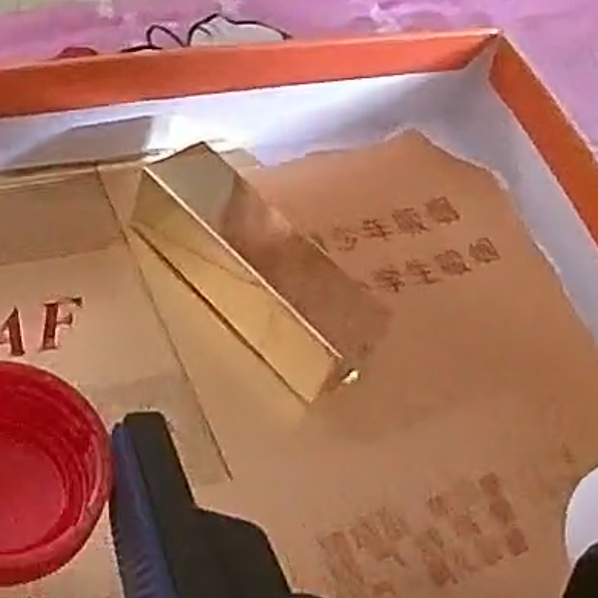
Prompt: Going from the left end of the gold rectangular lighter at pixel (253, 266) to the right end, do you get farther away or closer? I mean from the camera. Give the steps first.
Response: Ends: right (359, 370); left (146, 164)
Axis, left to right (right, down, forward): x=0.69, y=0.67, z=-0.28
Result: closer

